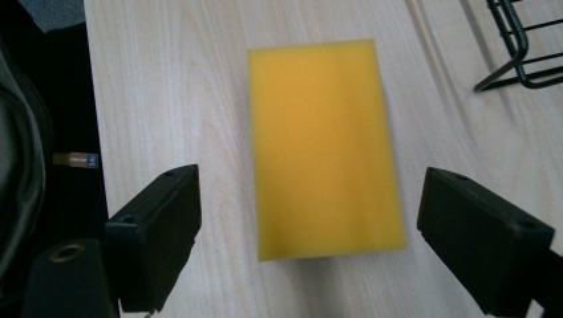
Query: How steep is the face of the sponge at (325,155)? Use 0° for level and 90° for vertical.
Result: 0°.
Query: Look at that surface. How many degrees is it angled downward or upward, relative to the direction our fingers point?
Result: Up by 29°.
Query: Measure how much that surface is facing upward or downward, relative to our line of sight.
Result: Up by 12°.
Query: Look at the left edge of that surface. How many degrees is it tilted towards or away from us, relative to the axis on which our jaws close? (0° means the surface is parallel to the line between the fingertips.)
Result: Away by 3°.
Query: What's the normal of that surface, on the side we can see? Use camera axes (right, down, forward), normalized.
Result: x=-0.04, y=-0.19, z=-0.98
